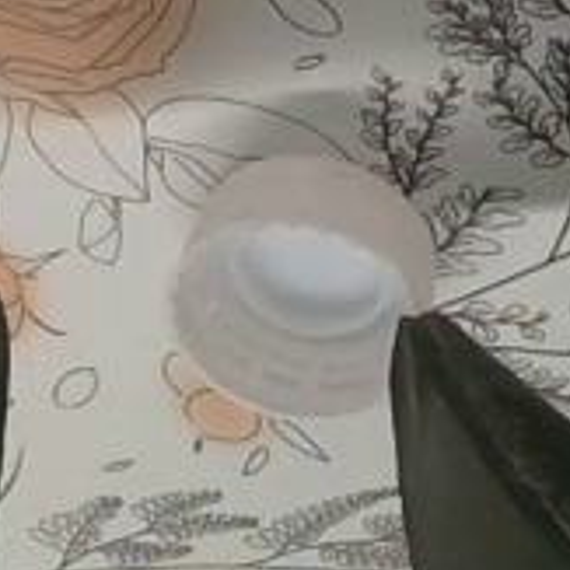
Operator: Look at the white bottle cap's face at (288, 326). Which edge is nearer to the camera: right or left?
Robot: right
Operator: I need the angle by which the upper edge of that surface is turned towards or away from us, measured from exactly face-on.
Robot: 32° towards
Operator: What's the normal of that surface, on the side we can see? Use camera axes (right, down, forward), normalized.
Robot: (-0.25, 0.48, -0.84)
